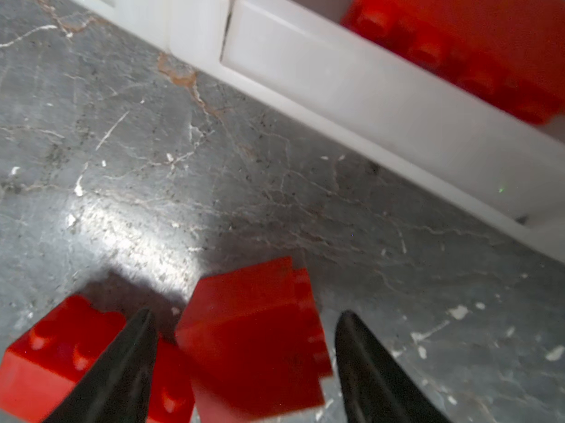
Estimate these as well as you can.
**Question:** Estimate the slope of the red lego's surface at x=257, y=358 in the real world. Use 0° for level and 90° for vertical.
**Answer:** 2°.

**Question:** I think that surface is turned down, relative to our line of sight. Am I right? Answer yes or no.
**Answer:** Yes.

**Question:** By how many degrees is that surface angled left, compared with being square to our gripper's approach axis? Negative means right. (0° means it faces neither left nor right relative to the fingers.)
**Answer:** 3

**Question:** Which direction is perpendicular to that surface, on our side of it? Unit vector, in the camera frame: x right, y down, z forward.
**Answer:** [0.04, 0.24, -0.97]

